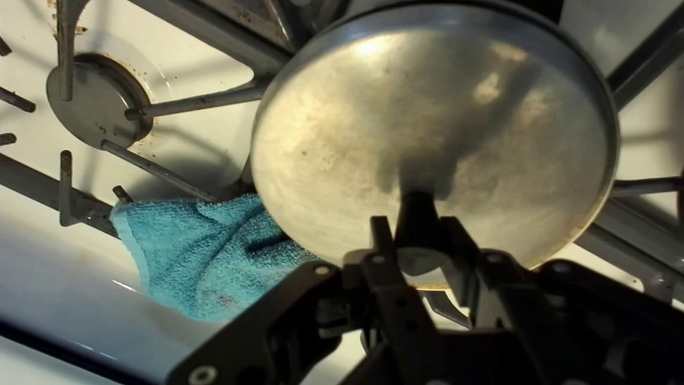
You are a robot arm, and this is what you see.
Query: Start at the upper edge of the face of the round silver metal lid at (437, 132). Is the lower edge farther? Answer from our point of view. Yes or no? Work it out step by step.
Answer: Normal (right, down, forward): (-0.11, 0.68, -0.72)
Result: Yes.
